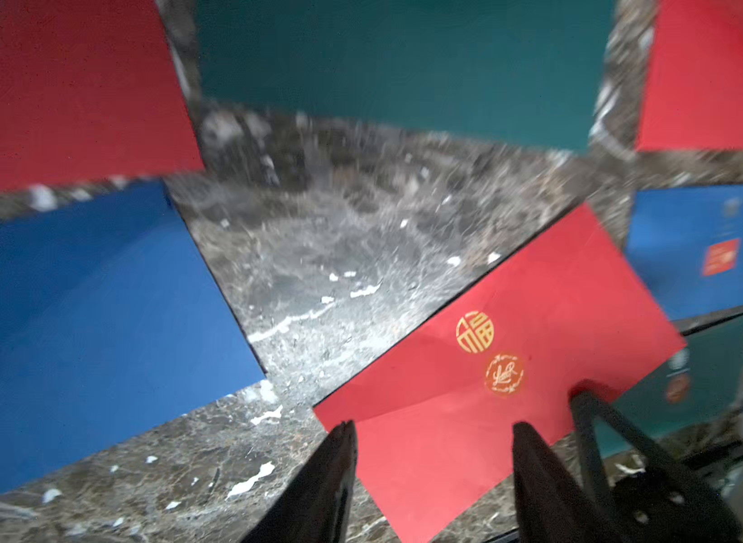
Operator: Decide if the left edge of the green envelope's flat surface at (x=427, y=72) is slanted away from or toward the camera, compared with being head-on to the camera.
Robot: toward
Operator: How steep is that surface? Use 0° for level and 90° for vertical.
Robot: 0 degrees
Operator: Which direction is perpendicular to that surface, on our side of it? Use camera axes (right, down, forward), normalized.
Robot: [0.14, 0.30, -0.94]
